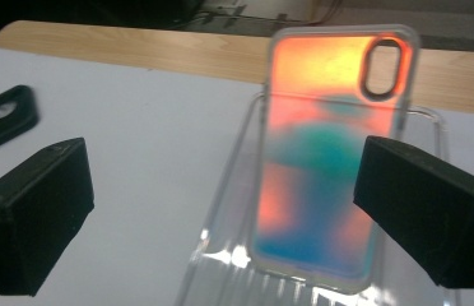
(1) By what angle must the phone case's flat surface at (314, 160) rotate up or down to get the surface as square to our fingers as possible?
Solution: turn it 10° down
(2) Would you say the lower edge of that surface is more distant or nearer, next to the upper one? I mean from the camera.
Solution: more distant
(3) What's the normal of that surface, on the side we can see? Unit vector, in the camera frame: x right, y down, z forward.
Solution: (-0.22, 0.13, -0.97)
